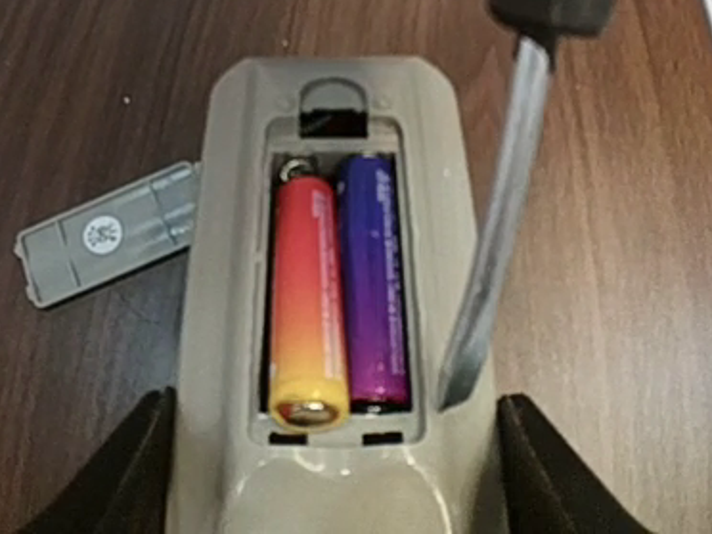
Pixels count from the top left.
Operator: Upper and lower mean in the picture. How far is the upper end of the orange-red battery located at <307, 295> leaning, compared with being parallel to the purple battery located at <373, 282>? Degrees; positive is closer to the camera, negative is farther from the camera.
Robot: -6
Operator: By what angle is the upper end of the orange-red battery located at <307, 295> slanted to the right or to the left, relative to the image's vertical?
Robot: Left by 1 degree.
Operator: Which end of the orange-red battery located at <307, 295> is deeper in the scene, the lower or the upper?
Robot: Upper.
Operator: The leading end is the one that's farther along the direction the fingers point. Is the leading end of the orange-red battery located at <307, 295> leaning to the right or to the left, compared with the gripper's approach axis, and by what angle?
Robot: Left by 3 degrees.
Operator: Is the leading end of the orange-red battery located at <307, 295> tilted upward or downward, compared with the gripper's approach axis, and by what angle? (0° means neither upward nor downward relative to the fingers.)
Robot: Up by 17 degrees.
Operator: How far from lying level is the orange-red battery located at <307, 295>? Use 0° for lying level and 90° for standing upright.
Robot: 16 degrees.
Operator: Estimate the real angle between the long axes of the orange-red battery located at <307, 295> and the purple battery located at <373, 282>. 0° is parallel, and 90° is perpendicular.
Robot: 6 degrees.
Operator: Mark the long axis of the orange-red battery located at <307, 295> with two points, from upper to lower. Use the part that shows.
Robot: <305, 159> and <309, 431>
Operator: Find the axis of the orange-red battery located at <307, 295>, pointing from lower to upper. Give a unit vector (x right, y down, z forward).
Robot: x=-0.06, y=-0.83, z=0.55
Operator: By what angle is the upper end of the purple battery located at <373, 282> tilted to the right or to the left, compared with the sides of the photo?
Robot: Left by 3 degrees.
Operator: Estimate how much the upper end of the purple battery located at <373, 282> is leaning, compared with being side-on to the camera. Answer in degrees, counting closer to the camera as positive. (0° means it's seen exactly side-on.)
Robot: -27
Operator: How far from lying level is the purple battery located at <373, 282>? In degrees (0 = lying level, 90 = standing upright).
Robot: 10 degrees.
